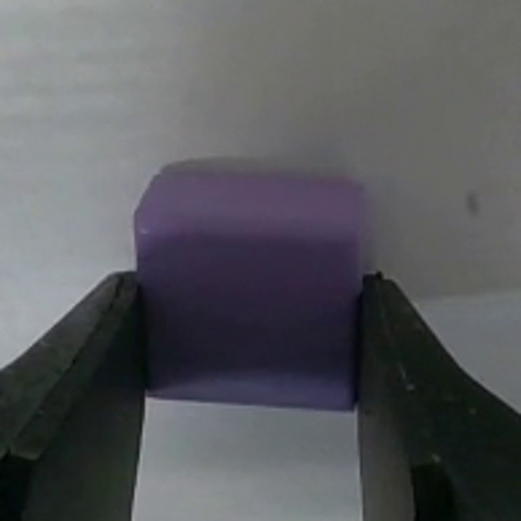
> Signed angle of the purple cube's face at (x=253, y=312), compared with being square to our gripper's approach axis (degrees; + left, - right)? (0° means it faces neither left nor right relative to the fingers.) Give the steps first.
Normal (right, down, forward): x=-0.08, y=0.45, z=-0.89
Fingers: x=0.03, y=-0.82, z=0.57
Result: 3
